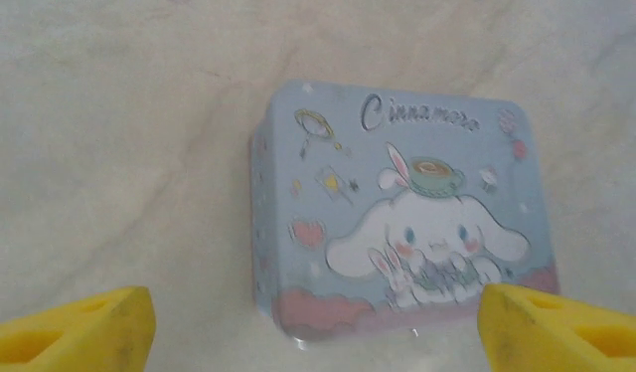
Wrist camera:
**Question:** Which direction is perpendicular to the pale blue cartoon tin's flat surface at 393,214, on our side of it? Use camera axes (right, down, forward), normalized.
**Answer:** (0.35, -0.17, -0.92)

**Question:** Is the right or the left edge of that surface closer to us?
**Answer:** left

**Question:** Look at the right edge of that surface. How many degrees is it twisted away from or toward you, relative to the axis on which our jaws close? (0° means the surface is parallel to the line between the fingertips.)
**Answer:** 20 degrees away

